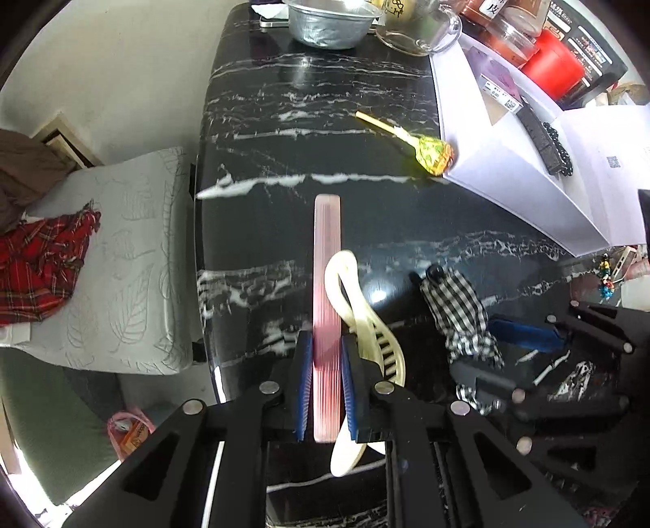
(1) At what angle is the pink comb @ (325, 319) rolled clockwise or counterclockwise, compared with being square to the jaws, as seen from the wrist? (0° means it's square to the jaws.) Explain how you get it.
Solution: Ends: upper (323, 194); lower (326, 442)
Axis, lower to upper (right, down, forward): [-0.01, -0.97, 0.25]
Fingers: [-0.02, -0.22, 0.97]
Result: 1 degree CCW.
